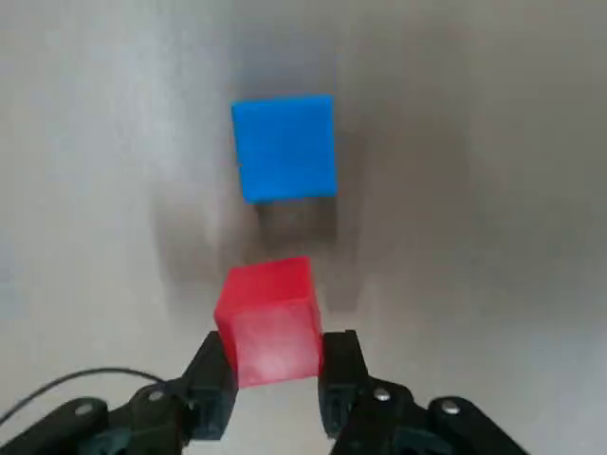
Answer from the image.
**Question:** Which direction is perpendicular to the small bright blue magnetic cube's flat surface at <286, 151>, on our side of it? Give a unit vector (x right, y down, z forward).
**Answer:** x=0.10, y=0.29, z=-0.95

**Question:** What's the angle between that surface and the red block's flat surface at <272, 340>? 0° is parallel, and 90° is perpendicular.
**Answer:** 4°

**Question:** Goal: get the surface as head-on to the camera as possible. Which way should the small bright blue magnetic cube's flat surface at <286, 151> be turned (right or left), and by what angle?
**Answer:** turn it left by 3°

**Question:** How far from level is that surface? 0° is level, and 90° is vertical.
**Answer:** 2°

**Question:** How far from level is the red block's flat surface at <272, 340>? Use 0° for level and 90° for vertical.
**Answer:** 3°

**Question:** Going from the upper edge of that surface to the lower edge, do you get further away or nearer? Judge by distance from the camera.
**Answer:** further away

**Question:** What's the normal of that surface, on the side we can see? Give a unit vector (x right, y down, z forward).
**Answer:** x=0.03, y=0.30, z=-0.95

